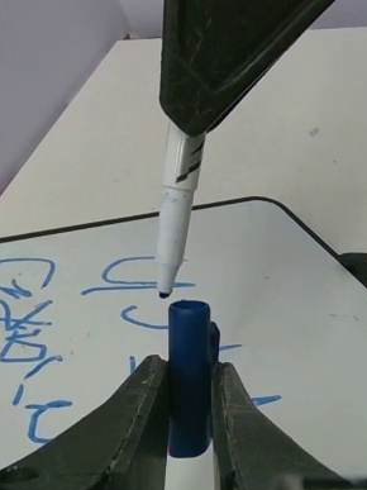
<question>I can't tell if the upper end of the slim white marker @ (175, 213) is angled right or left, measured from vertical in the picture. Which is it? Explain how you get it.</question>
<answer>Ends: upper (188, 124); lower (162, 297)
Result: Right</answer>
